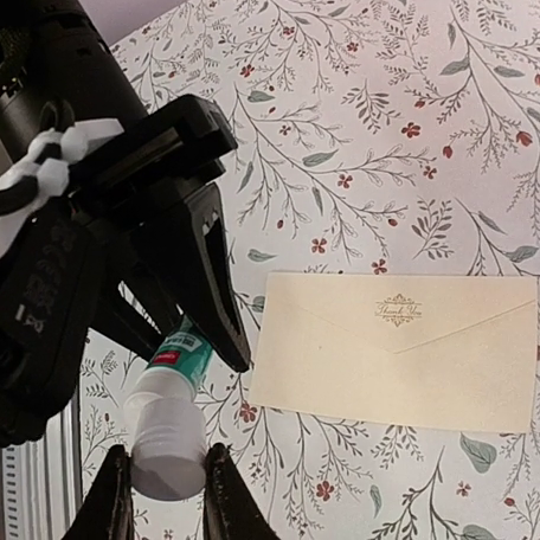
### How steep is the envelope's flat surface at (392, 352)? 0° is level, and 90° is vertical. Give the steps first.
Normal (right, down, forward): [-0.33, -0.30, -0.89]
Up: [-0.33, -0.31, -0.89]
Result: 0°.

